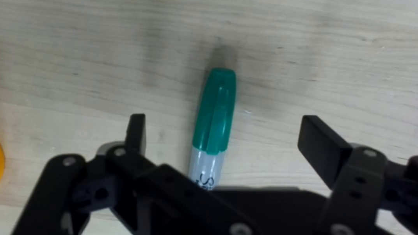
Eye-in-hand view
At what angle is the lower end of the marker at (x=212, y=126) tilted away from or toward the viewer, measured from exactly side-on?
away from the viewer by 26 degrees
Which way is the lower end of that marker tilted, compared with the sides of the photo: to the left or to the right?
to the left
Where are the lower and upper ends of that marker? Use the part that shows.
(x=202, y=188) and (x=223, y=67)
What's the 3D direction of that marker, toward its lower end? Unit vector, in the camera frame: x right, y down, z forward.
x=-0.15, y=0.90, z=0.40
